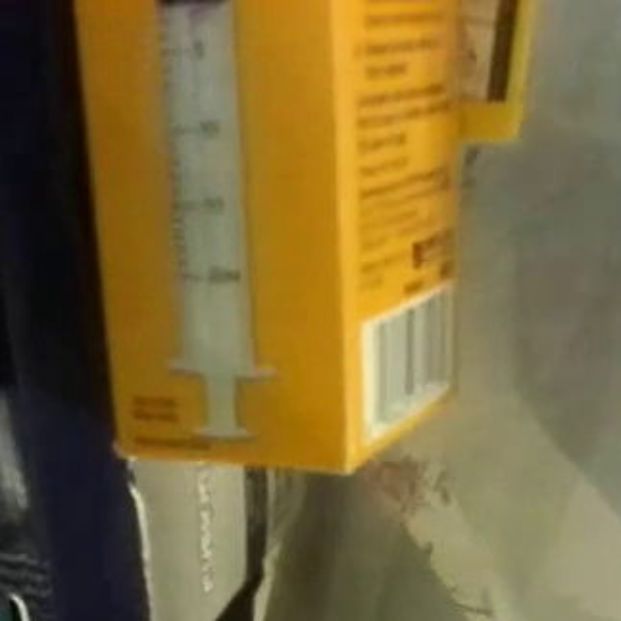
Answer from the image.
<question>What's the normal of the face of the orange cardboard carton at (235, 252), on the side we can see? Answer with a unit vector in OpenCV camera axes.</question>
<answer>(-0.39, 0.17, -0.90)</answer>
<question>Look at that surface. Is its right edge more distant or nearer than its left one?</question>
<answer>nearer</answer>
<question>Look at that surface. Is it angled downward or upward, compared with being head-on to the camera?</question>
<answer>down</answer>
